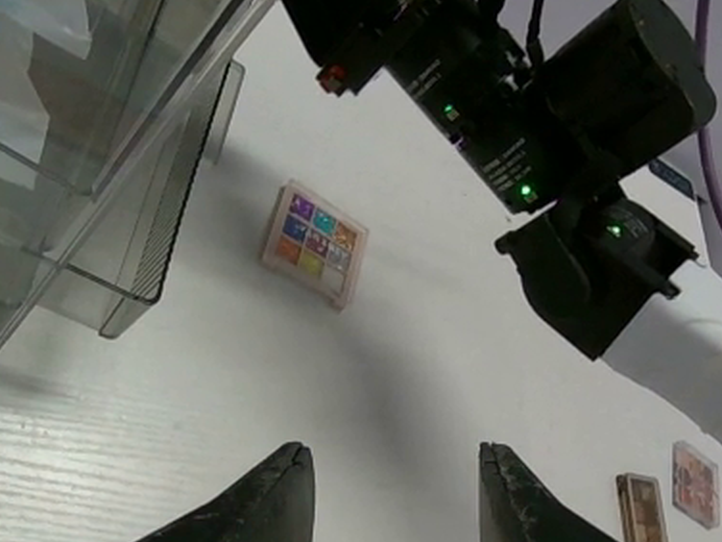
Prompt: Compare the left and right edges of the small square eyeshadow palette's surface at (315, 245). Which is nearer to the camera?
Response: The left edge.

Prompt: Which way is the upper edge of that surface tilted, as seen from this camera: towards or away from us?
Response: Away from us.

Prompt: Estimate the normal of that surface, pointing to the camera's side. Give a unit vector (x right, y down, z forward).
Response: [0.60, -0.38, -0.70]

